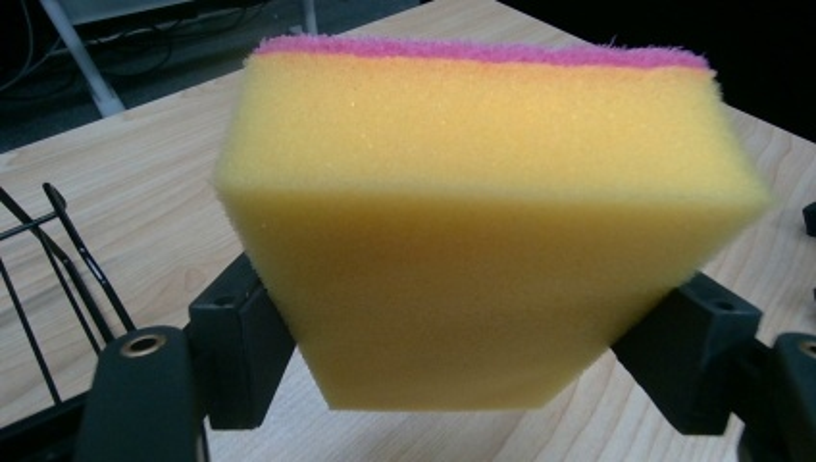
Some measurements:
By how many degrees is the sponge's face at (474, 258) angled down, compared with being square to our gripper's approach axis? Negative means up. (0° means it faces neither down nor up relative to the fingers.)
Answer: 37
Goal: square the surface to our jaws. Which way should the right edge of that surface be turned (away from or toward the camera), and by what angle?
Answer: 0 deg.
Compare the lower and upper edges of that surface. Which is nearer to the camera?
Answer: The upper edge.
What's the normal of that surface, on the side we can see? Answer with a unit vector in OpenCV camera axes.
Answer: (0.00, 0.81, -0.59)
